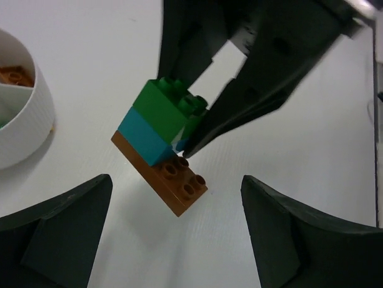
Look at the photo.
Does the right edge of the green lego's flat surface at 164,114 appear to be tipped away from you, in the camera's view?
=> No
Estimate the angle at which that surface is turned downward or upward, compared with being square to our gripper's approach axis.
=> 34 degrees upward
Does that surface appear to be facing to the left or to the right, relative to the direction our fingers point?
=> To the left
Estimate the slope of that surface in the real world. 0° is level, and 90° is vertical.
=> 52 degrees
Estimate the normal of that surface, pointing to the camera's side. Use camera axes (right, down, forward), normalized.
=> [-0.41, 0.22, -0.89]
